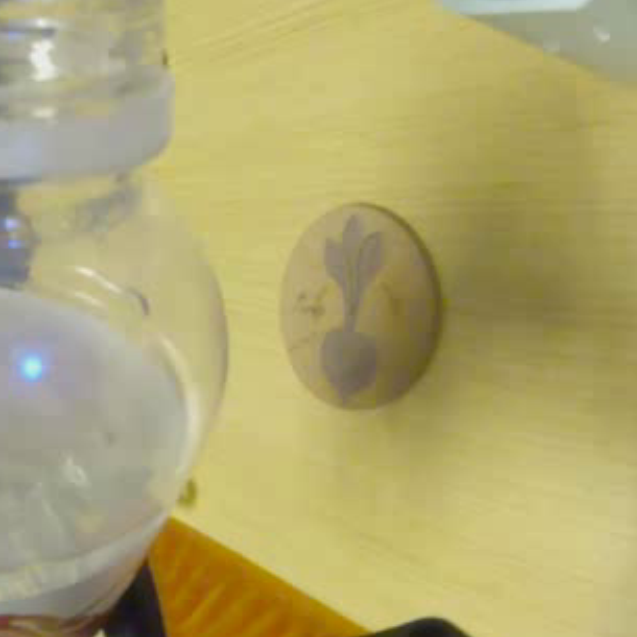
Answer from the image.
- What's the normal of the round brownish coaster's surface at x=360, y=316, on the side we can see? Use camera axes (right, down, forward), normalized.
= (-0.69, 0.05, -0.73)
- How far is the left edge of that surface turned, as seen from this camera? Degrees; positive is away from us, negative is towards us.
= 40
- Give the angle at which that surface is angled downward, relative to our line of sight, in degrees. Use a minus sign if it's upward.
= 4
